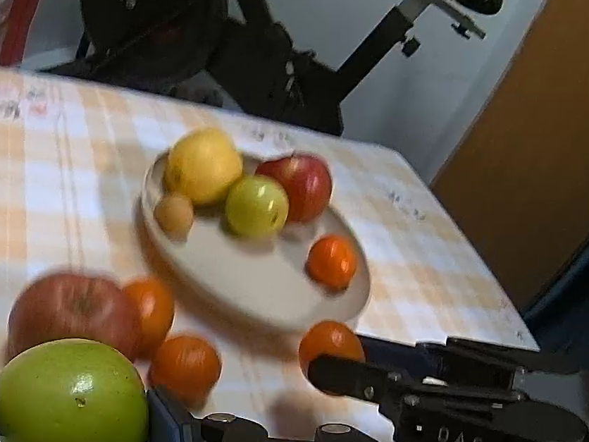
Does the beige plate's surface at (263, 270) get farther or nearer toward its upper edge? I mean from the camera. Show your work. Normal (right, down, forward): (0.49, -0.70, -0.51)
Result: Farther.
